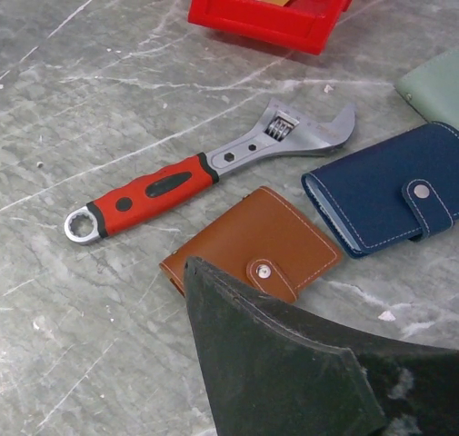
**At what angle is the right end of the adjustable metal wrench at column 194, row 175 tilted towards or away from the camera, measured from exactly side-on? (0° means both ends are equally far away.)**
Away by 17 deg.

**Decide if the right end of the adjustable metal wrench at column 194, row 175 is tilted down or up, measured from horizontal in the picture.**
Up.

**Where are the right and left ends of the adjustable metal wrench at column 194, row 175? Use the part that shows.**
column 351, row 99 and column 66, row 236

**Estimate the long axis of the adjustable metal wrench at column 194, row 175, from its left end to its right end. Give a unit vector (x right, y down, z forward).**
(0.85, -0.44, 0.29)

